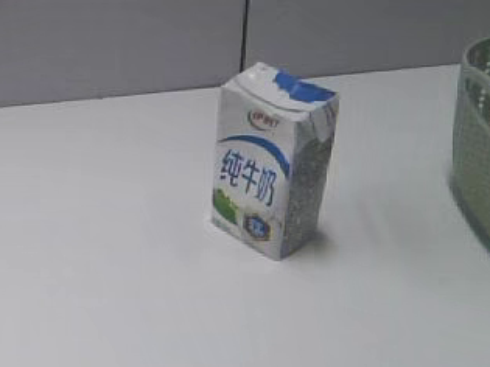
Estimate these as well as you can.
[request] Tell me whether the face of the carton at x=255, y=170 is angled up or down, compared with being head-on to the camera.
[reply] Down
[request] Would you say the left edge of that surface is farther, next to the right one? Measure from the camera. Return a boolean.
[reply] True
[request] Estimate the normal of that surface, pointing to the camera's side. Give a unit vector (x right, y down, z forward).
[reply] x=-0.66, y=0.41, z=-0.63
